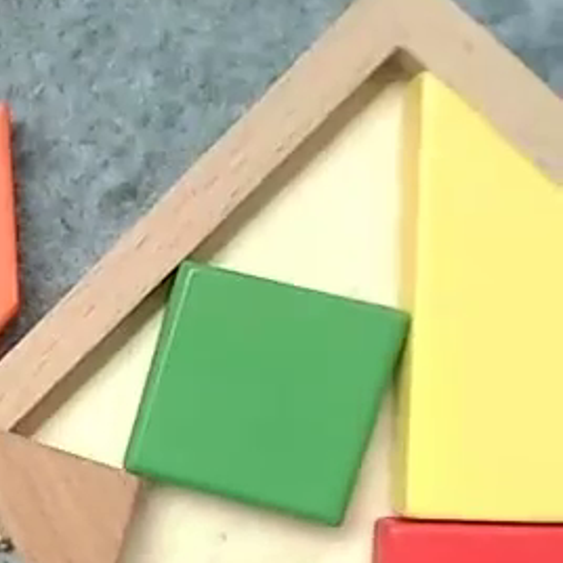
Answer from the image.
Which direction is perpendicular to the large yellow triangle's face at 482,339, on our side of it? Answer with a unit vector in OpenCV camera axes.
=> x=0.20, y=-0.10, z=-0.97
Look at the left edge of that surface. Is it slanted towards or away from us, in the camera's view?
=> Towards.
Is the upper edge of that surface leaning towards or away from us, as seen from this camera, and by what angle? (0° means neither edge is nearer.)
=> Away by 3 degrees.
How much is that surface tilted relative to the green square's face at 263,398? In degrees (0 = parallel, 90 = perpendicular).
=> 1 degree.
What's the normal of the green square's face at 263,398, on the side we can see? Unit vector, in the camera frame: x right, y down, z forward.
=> x=0.18, y=-0.10, z=-0.98
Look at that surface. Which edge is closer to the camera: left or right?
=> Left.
